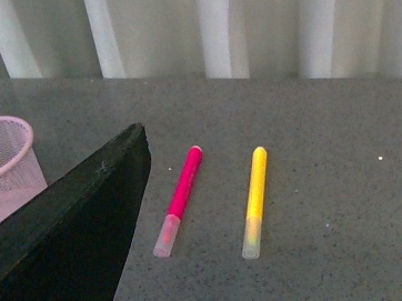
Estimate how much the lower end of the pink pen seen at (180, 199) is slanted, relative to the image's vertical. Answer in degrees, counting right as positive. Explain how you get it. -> Ends: lower (159, 257); upper (198, 146)
Result: -19
